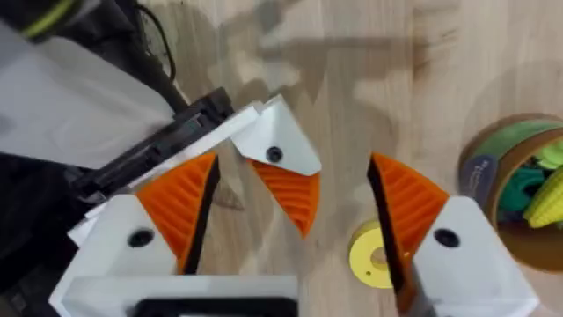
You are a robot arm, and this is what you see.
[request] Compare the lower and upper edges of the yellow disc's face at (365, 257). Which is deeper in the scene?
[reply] lower
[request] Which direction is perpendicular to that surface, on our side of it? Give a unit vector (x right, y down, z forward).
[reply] x=-0.09, y=0.30, z=-0.95
